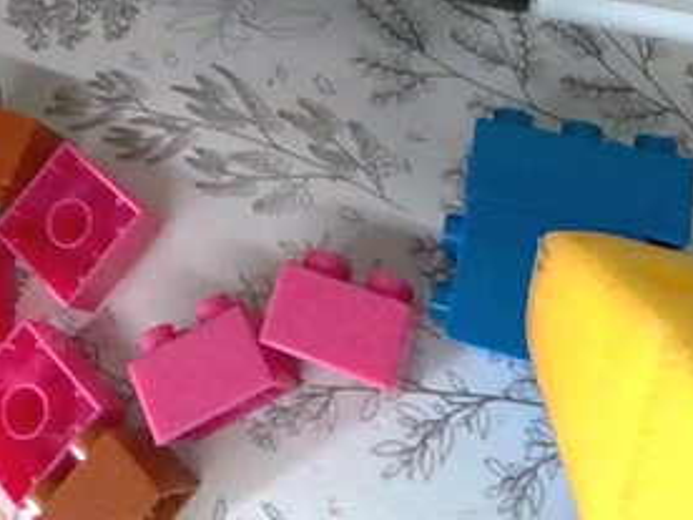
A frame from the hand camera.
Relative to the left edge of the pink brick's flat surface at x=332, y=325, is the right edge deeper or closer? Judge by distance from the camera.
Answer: closer
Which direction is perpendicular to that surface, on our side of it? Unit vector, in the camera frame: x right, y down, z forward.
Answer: (-0.15, -0.14, -0.98)
